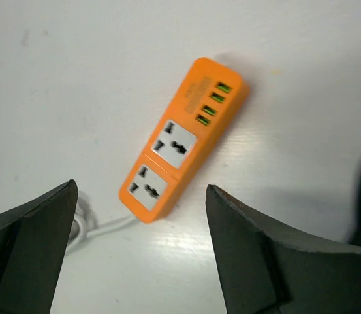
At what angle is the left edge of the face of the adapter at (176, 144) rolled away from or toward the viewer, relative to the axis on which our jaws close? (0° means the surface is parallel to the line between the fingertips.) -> 29 degrees away
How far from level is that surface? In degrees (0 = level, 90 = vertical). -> 1 degree
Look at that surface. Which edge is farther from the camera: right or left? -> Left
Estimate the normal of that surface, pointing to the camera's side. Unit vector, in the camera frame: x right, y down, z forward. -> x=-0.40, y=-0.02, z=-0.92
